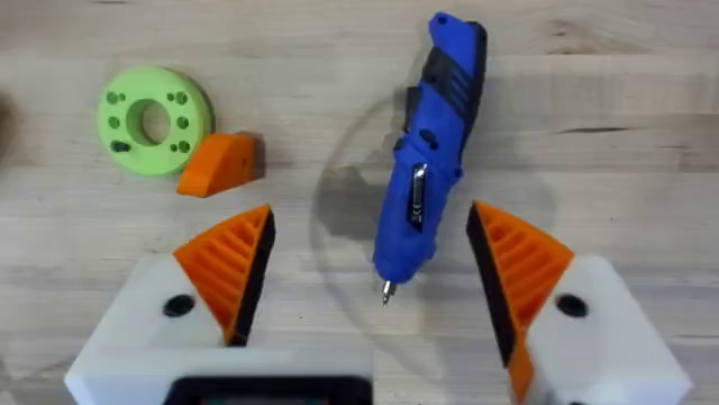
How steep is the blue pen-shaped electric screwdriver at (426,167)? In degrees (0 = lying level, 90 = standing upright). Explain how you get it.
Ends: upper (472,19); lower (385,304)
Axis, lower to upper (right, down, forward): (0.27, -0.95, -0.13)
Up: (-0.08, 0.16, -0.98)
Result: 3°
